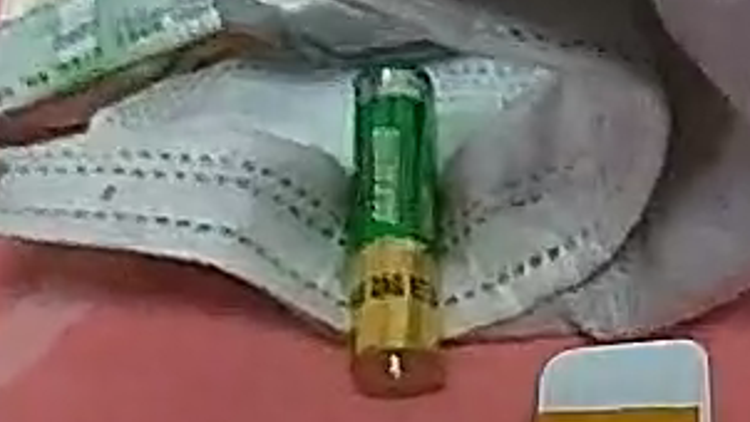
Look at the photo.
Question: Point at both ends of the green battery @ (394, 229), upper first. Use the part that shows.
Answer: (395, 63) and (395, 395)

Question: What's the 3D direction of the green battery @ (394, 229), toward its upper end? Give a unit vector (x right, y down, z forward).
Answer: [0.01, -0.82, 0.57]

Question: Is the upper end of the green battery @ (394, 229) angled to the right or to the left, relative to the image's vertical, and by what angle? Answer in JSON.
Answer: {"direction": "none", "degrees": 0}

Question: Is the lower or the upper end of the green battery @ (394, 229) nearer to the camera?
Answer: lower

